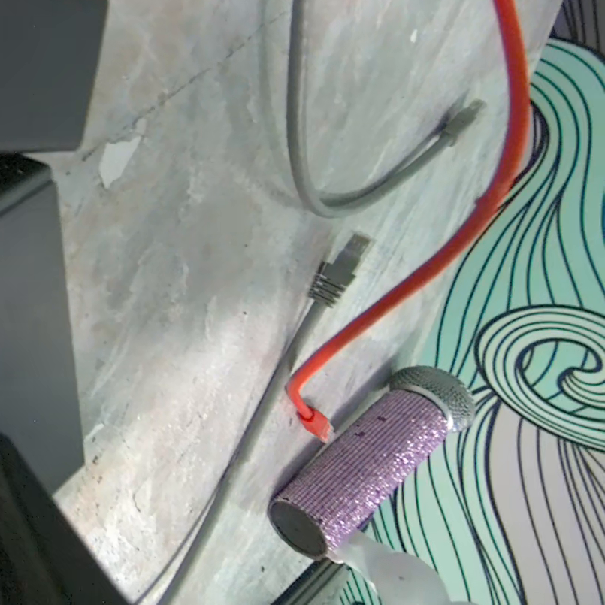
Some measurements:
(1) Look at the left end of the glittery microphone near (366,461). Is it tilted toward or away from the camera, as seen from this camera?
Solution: Toward.
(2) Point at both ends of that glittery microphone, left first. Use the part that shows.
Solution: (286,541) and (453,375)
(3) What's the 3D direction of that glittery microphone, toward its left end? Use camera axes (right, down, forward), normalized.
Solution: (-0.45, 0.39, -0.80)
